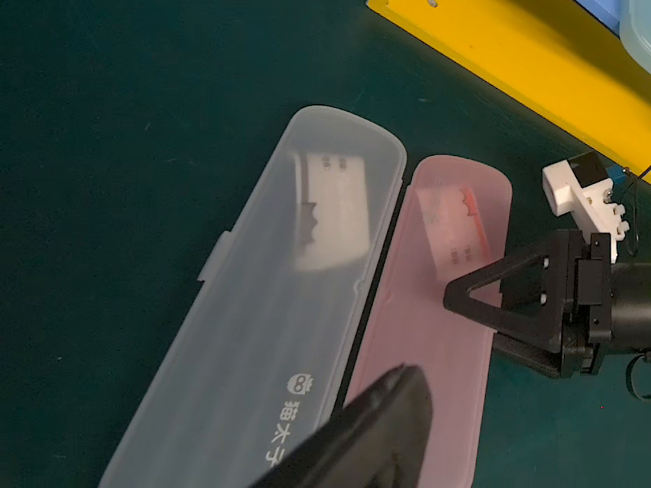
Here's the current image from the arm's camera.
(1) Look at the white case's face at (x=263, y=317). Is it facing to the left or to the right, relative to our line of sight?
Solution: to the right
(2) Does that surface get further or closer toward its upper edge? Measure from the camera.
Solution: further
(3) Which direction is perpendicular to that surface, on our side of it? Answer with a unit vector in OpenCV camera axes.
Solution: (0.27, -0.30, -0.91)
